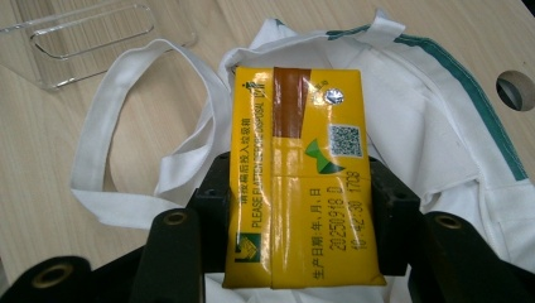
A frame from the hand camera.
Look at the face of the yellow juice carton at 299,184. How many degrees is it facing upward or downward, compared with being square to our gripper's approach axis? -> Up by 32 deg.
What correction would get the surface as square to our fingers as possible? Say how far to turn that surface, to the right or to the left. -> Turn it right by 3 deg.
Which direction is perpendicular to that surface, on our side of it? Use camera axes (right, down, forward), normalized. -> x=-0.03, y=-0.25, z=-0.97
